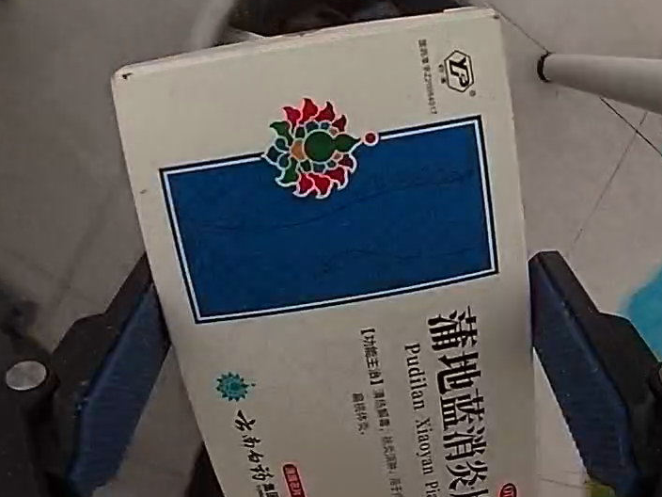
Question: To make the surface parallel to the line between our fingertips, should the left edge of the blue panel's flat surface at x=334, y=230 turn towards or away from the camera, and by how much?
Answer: turn it away from the camera by 3°

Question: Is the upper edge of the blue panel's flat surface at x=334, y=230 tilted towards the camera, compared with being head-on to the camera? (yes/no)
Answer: yes

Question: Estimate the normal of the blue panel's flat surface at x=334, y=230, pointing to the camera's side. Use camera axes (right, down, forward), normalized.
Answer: (0.04, 0.36, -0.93)

